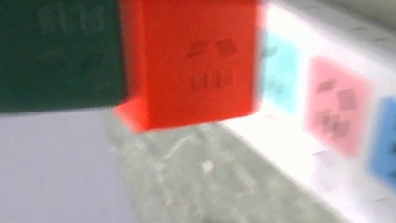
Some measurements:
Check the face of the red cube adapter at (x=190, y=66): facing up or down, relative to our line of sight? down
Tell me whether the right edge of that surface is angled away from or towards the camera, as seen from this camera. away
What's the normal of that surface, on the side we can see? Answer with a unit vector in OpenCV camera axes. [0.45, 0.37, -0.81]
